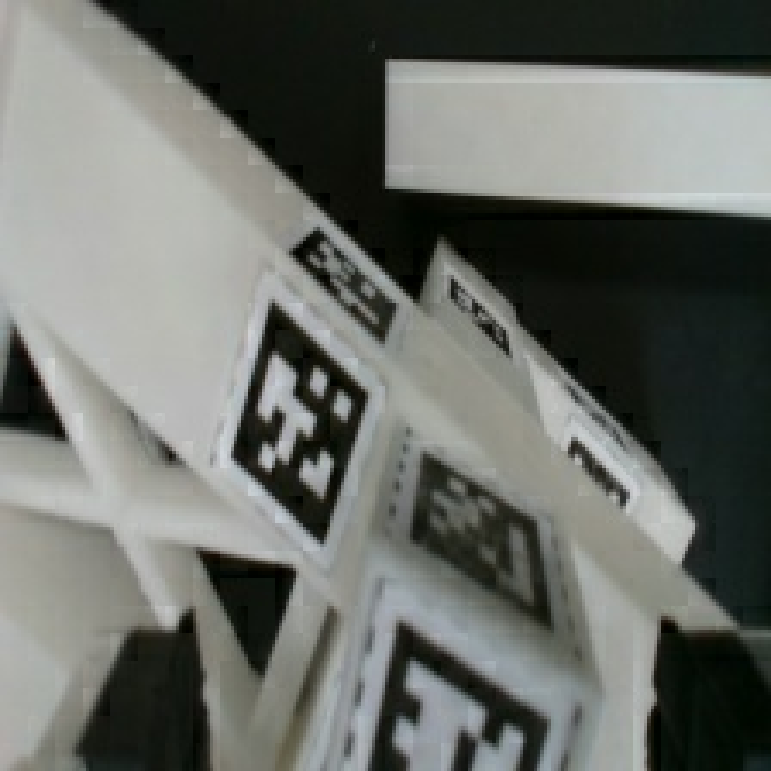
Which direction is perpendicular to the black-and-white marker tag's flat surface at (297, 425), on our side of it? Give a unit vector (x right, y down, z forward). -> [-0.14, 0.26, -0.95]
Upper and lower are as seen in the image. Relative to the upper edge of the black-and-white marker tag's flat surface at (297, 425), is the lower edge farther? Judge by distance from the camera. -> Yes.
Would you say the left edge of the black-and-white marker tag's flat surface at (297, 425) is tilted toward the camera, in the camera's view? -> No.
